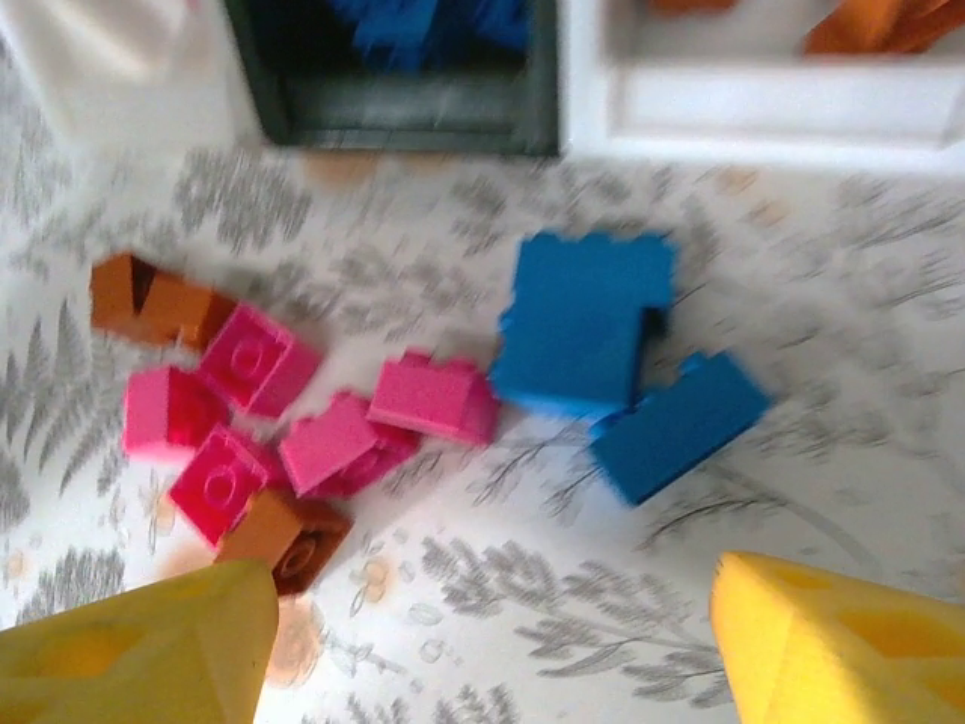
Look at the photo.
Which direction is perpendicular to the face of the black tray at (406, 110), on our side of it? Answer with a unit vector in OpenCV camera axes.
[-0.35, 0.51, -0.79]
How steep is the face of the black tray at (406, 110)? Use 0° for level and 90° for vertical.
46 degrees
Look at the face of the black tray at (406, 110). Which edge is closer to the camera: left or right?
Right
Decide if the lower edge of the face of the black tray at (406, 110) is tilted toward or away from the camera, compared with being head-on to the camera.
Away
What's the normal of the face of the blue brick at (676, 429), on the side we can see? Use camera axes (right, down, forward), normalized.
[-0.29, -0.25, -0.92]
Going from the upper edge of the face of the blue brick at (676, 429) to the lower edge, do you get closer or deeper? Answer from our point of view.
Closer
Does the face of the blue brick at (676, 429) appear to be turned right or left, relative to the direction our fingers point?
Left
